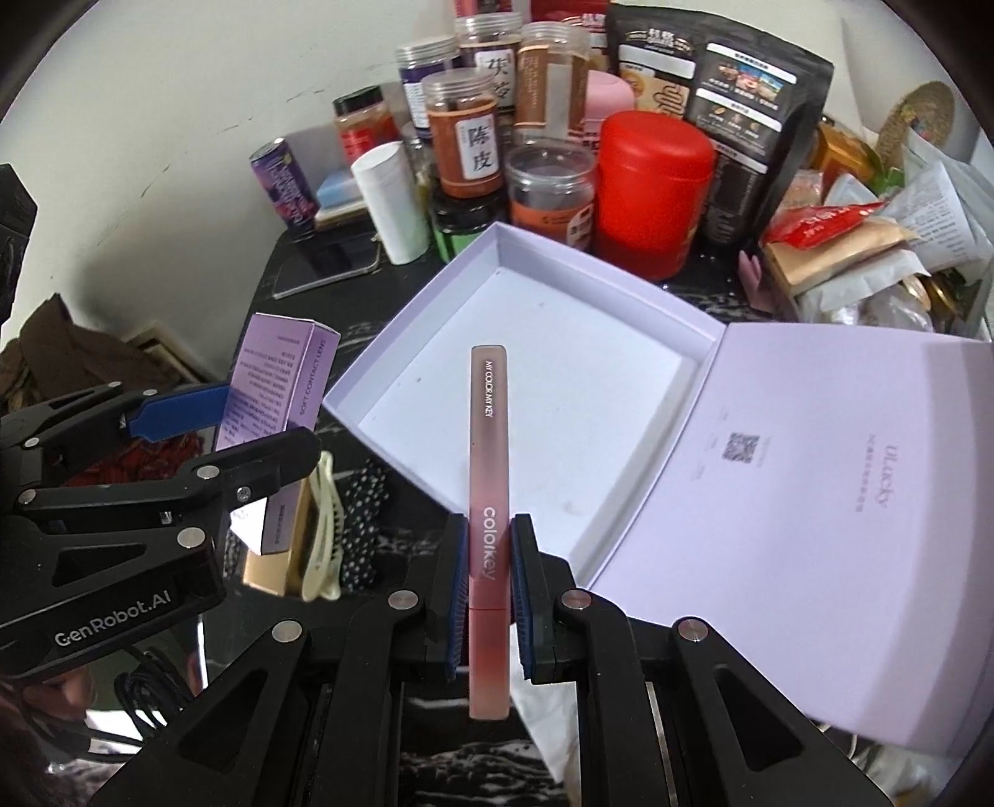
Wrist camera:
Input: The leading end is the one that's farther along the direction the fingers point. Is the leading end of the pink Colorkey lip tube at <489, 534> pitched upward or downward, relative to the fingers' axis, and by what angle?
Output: up by 57°
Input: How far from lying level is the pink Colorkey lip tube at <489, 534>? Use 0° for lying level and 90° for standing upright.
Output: 5°
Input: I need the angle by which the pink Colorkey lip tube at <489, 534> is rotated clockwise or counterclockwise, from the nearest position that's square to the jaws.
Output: CCW by 1°
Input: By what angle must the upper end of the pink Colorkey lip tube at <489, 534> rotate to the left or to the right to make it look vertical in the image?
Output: 0°
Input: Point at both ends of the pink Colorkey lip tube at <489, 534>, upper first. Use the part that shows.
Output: <488, 346> and <490, 719>
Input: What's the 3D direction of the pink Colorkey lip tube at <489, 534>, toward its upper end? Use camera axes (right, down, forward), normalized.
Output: (-0.01, -0.93, 0.36)
